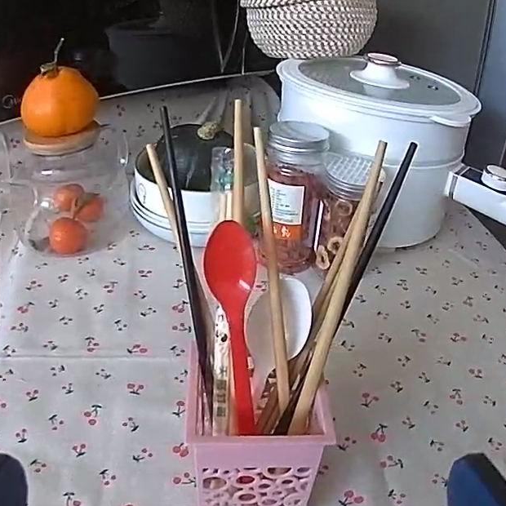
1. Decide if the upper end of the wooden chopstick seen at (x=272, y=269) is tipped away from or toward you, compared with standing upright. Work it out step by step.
Ends: upper (x=256, y=127); lower (x=285, y=411)
Axis, lower to upper (right, down, forward): x=-0.11, y=-0.98, z=-0.15
Up: x=0.06, y=-0.84, z=-0.55
Result: away
